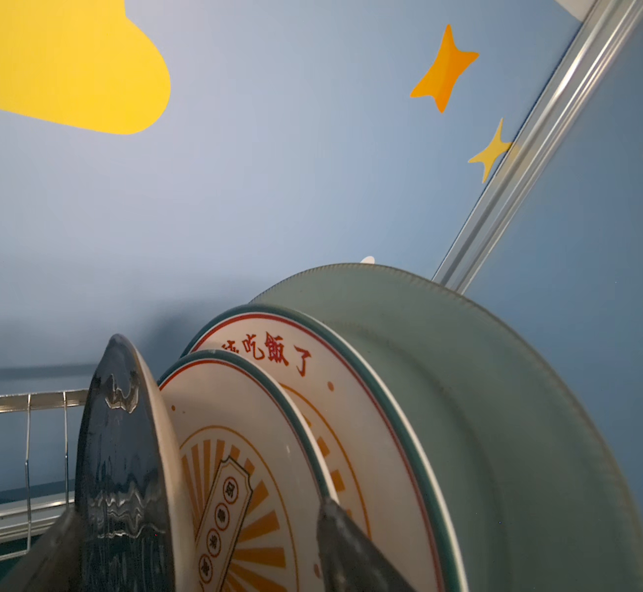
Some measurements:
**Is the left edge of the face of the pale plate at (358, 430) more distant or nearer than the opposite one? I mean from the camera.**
More distant.

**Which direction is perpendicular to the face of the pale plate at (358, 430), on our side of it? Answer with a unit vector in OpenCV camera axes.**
(-0.63, -0.23, -0.74)

